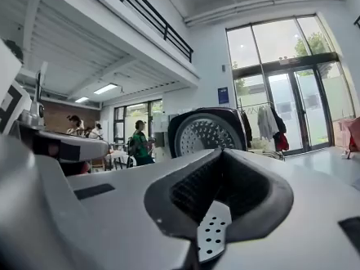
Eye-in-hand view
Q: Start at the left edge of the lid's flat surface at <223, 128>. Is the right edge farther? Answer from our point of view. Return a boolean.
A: False
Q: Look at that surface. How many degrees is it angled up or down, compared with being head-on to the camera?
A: 18 degrees down
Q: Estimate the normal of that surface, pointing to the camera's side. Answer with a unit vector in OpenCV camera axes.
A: (-0.64, 0.30, -0.71)
